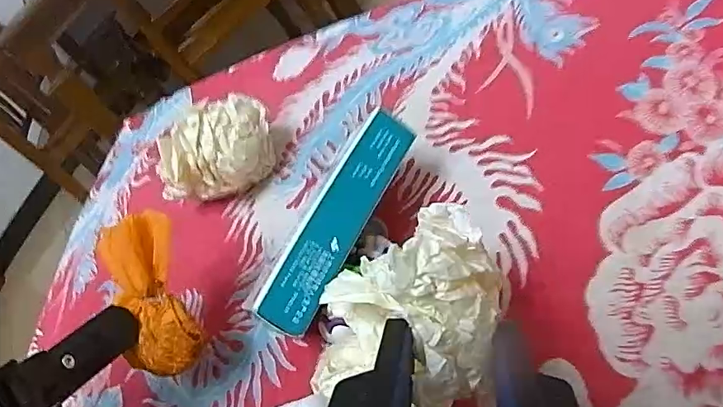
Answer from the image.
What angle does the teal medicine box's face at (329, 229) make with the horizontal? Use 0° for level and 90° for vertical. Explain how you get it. Normal (right, down, forward): [0.30, -0.18, -0.94]
Up: [-0.49, -0.56, -0.67]
Result: 54 degrees
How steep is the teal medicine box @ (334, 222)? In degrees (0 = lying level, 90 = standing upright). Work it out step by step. Ends: upper (398, 120); lower (273, 326)
Axis, lower to upper (right, down, forward): [0.49, -0.81, 0.31]
Up: [-0.49, -0.56, -0.67]
Result: 0 degrees
